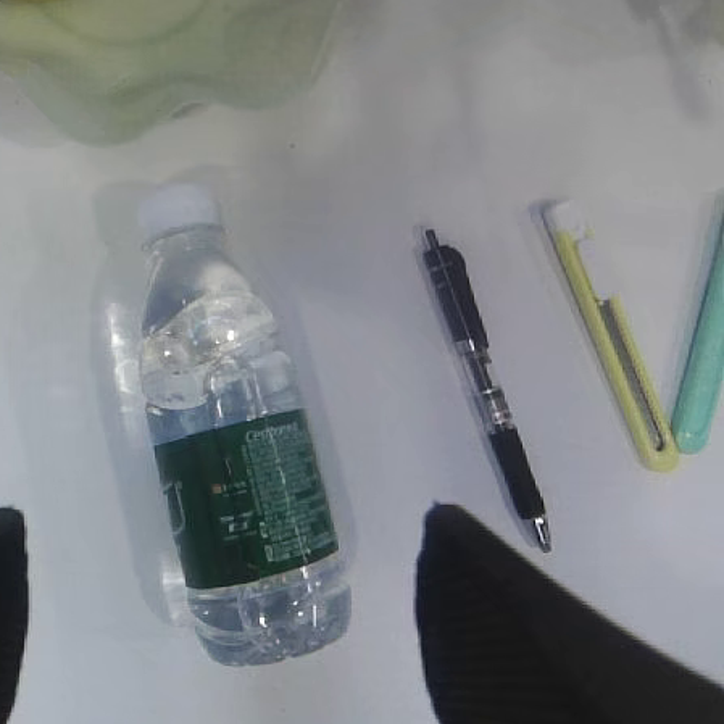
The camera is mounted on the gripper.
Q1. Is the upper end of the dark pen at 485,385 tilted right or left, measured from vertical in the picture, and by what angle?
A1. 19° left

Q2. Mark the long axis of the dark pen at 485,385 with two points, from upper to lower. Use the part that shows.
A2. 432,228 and 543,553

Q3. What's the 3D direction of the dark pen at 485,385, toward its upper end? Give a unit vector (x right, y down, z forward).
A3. [-0.30, -0.95, 0.04]

